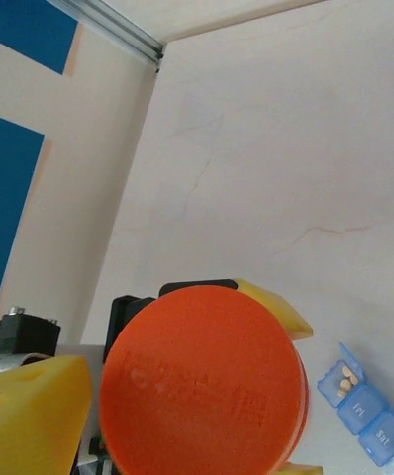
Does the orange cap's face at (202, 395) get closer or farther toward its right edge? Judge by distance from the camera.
Closer
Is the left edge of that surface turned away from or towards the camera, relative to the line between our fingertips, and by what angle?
7° away
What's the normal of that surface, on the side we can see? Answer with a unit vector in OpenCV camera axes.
(-0.24, -0.43, -0.87)
